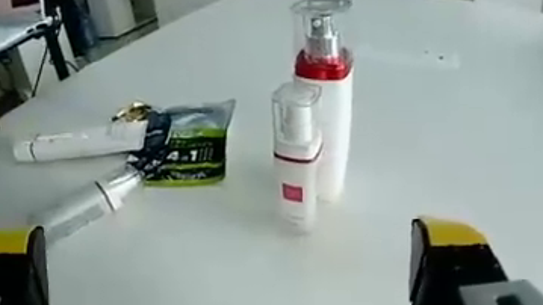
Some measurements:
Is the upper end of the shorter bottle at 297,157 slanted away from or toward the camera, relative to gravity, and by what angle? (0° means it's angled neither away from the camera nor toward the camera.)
Away from the camera by 7 deg
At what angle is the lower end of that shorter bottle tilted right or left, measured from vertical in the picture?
Right by 2 deg
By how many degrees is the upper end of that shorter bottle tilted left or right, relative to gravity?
0 deg
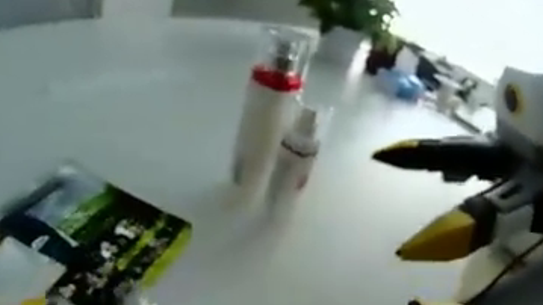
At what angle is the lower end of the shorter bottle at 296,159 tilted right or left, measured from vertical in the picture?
Left by 21 deg
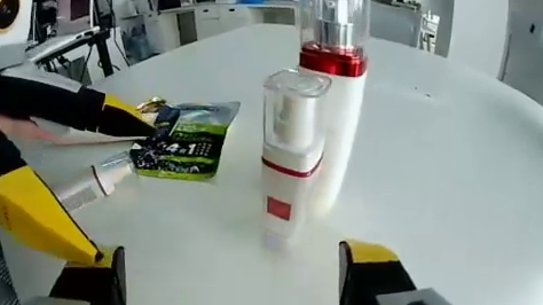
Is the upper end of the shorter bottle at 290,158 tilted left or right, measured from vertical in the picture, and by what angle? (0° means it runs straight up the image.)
Right by 4 deg
